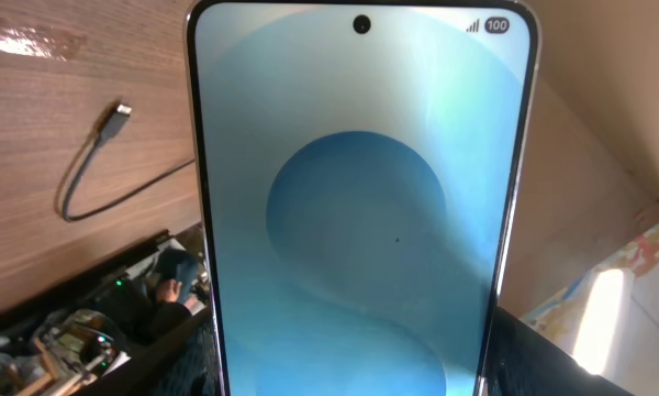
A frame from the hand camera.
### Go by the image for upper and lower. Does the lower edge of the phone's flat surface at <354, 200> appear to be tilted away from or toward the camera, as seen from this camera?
away

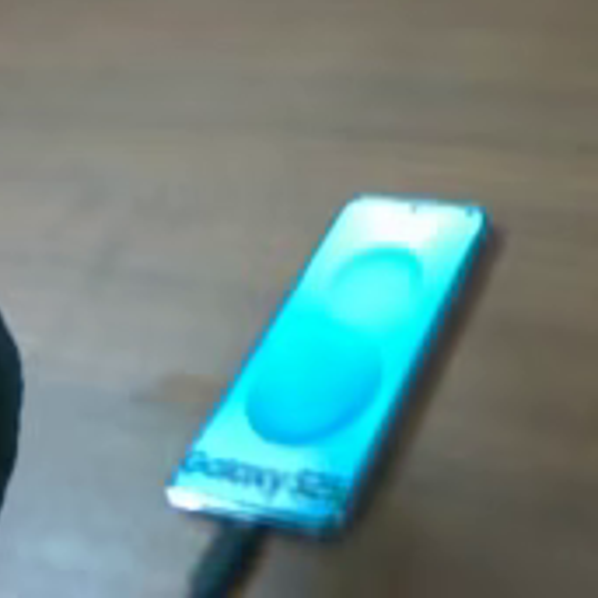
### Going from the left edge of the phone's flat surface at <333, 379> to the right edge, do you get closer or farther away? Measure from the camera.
closer

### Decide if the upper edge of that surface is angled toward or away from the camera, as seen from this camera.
away

